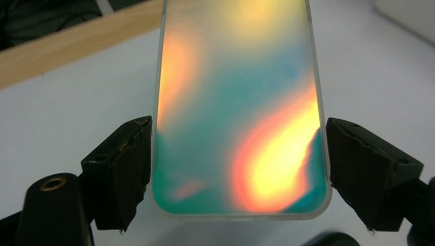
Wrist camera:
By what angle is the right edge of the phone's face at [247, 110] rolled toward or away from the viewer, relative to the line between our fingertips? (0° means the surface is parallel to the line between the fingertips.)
toward by 1°
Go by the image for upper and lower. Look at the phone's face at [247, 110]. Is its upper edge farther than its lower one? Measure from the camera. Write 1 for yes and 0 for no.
1
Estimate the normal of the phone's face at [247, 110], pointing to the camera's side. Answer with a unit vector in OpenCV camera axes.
x=-0.01, y=-0.23, z=-0.97
